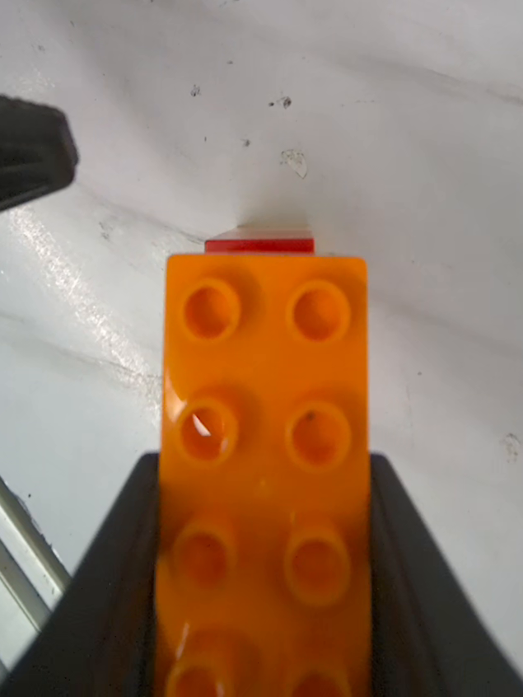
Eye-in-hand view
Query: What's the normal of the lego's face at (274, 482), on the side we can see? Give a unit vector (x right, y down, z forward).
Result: (0.00, 0.10, -1.00)
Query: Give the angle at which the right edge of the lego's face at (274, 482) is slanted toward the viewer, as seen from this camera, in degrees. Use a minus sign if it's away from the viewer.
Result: -1
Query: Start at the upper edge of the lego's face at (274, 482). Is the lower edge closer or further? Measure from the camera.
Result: further
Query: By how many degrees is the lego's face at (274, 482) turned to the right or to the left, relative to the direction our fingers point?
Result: 0 degrees
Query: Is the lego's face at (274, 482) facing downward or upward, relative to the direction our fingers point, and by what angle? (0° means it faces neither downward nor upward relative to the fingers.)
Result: up by 36 degrees
